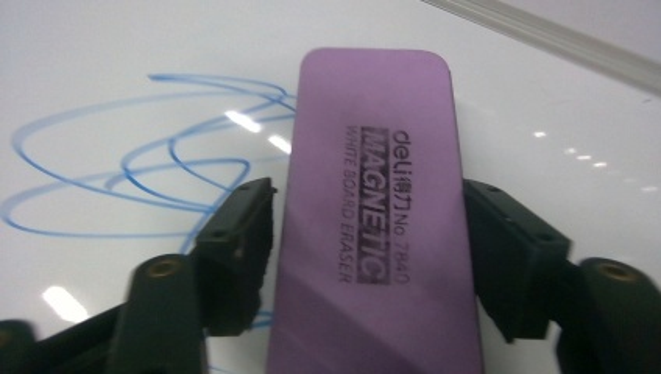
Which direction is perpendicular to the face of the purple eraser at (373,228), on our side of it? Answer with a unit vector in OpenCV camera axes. [-0.07, -0.34, -0.94]
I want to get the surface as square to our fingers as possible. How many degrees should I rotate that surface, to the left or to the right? Turn it 6° right.
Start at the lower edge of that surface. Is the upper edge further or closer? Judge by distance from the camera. Further.
